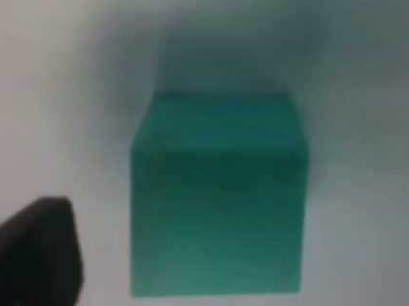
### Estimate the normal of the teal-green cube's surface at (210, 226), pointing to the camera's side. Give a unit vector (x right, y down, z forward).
(-0.04, 0.31, -0.95)

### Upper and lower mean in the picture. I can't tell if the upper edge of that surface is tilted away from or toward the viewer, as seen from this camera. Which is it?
Toward.

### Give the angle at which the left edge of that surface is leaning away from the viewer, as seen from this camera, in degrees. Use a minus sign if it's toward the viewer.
2

